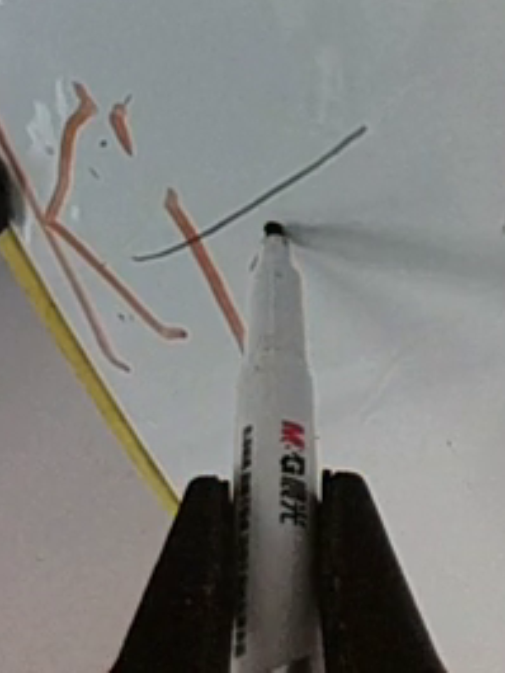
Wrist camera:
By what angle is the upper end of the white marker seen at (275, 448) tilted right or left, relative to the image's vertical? 0 degrees
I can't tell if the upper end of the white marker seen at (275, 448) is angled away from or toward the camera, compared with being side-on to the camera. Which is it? away
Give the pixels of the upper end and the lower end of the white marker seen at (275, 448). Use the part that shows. (275, 224) and (275, 672)
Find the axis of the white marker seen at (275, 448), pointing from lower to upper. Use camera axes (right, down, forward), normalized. x=0.02, y=-0.62, z=0.79
